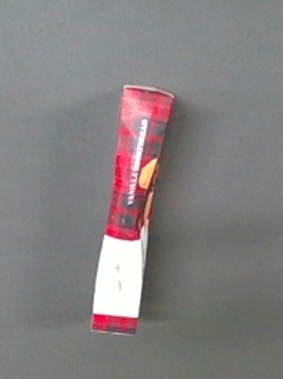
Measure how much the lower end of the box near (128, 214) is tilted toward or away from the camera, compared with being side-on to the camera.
Away by 9°.
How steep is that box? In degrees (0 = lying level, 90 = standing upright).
3°.
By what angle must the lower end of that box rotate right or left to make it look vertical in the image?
Turn it right by 8°.
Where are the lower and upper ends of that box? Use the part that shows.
(111, 334) and (147, 87)
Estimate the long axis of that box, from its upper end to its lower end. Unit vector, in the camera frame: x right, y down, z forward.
(-0.15, 0.98, 0.11)
